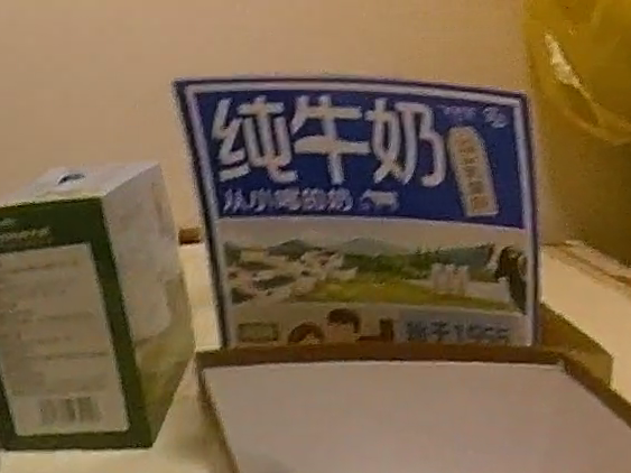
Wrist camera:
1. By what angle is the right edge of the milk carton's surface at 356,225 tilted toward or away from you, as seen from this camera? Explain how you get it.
Normal (right, down, forward): (0.16, 0.16, -0.97)
Result: 12 deg away from me
